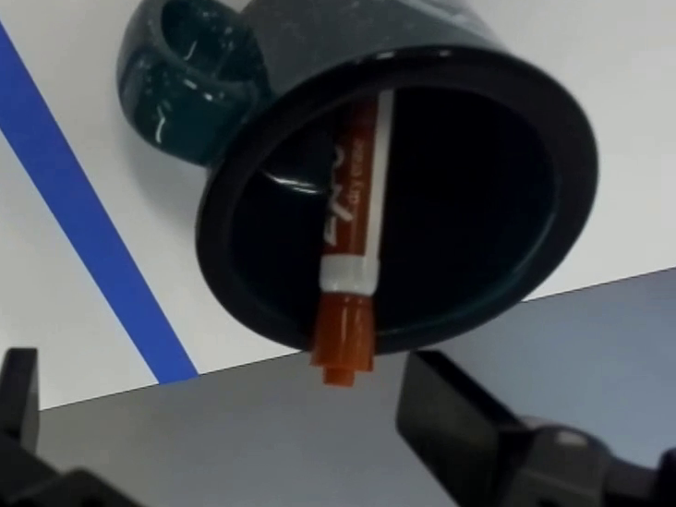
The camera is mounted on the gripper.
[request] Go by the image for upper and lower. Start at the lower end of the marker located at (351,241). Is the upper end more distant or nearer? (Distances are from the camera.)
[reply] More distant
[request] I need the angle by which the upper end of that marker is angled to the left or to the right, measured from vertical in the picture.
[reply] Right by 6 deg
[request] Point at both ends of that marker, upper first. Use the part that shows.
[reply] (367,90) and (336,385)
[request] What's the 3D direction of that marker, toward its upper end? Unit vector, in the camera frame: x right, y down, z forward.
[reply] (0.09, -0.99, 0.15)
